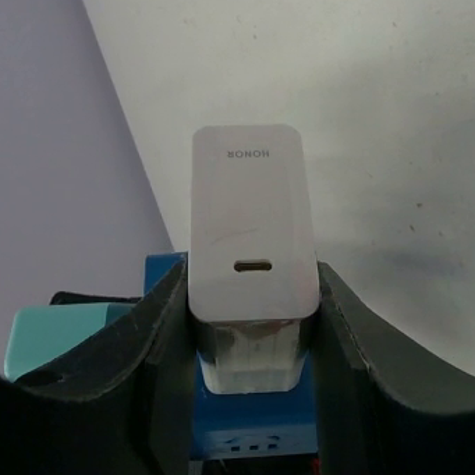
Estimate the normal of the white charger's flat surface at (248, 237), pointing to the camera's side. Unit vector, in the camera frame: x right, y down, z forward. x=0.01, y=-0.48, z=-0.88
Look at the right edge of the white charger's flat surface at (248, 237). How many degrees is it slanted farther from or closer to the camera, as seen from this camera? farther by 2°
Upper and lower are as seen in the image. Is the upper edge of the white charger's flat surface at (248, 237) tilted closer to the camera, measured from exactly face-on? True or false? false
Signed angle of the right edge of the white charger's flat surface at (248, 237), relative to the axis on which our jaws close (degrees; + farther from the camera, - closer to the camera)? 3
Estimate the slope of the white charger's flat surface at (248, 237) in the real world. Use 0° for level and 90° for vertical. 84°
